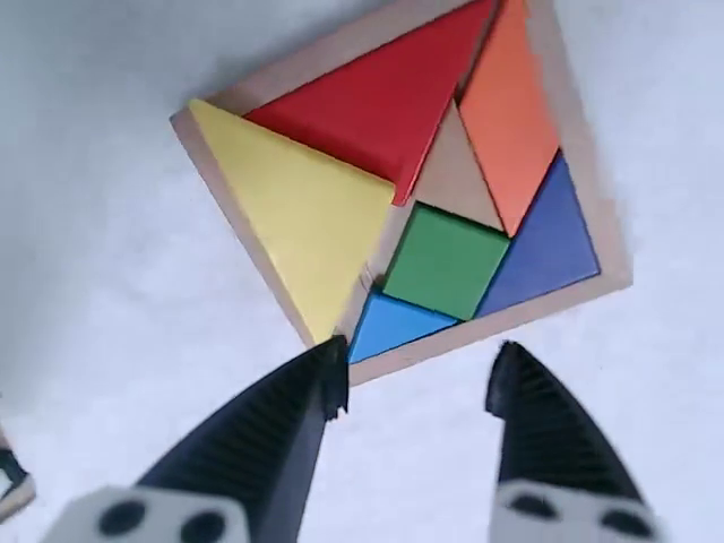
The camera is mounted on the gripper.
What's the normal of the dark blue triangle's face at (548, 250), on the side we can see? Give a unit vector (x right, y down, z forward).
[0.00, 0.45, -0.89]
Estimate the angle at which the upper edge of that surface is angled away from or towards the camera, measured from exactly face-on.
Towards the camera by 26 degrees.
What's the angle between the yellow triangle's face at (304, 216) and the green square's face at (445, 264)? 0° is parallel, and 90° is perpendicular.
3 degrees.
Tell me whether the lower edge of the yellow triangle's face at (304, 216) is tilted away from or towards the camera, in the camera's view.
Away from the camera.
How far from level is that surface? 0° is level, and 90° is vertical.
2 degrees.
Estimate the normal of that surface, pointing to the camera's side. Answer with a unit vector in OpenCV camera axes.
[-0.06, 0.47, -0.88]
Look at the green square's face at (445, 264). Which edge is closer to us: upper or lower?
The upper edge.
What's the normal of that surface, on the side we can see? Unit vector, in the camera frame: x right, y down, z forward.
[-0.01, 0.45, -0.90]
